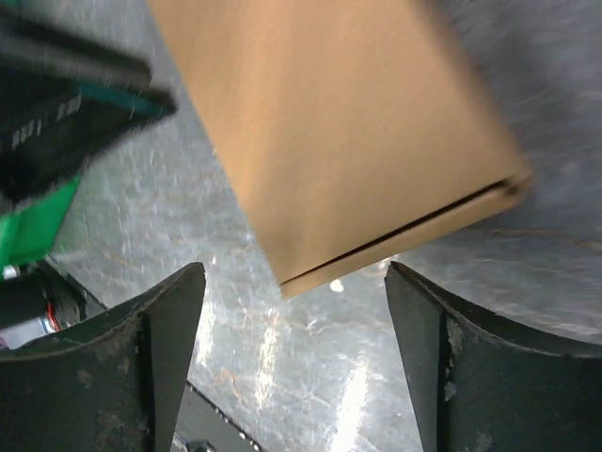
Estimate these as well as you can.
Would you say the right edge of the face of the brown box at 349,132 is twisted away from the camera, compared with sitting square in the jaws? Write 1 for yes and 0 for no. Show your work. Normal (right, down, forward): x=-0.58, y=0.19, z=-0.79
Line between the fingertips: x=1.00, y=-0.01, z=0.01
Result: 0
